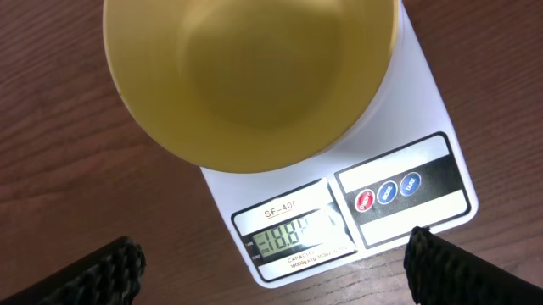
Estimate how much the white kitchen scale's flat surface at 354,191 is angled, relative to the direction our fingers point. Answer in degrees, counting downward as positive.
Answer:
-15
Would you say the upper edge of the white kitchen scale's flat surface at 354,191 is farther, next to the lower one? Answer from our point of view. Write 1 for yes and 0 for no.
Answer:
0
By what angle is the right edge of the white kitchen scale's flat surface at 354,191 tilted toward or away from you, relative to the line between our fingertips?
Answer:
toward by 5 deg
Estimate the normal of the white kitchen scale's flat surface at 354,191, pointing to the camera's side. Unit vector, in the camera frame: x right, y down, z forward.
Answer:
x=-0.10, y=0.18, z=-0.98
